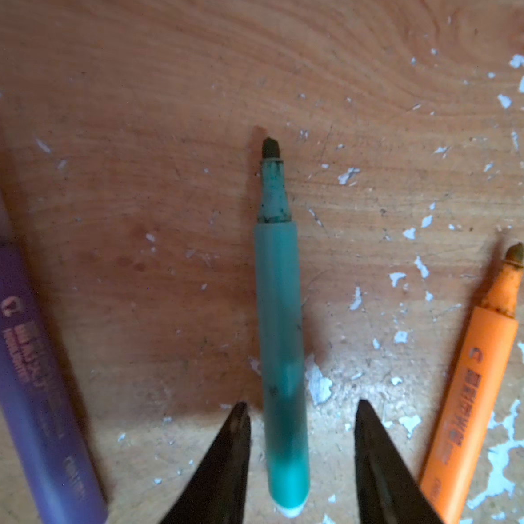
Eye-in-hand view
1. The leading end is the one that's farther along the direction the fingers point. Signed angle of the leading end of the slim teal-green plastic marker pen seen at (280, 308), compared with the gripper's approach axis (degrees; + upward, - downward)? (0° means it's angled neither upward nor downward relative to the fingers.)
67
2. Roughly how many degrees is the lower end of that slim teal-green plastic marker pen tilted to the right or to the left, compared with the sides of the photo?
To the right by 3 deg.
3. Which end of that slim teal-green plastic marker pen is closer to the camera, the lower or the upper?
The upper end.
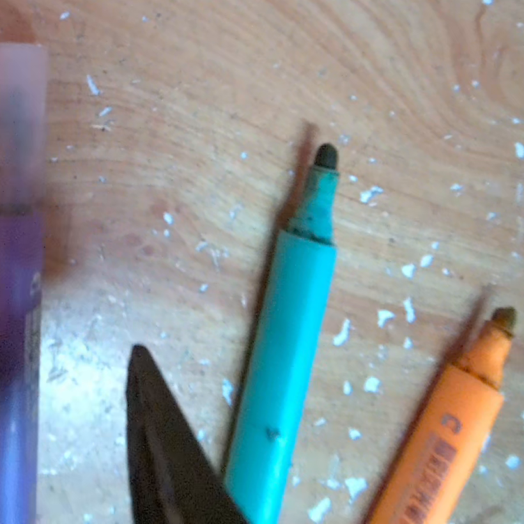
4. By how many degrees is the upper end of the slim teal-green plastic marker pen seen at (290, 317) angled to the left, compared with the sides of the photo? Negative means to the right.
-12
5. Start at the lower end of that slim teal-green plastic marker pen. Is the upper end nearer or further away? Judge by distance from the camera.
Nearer.
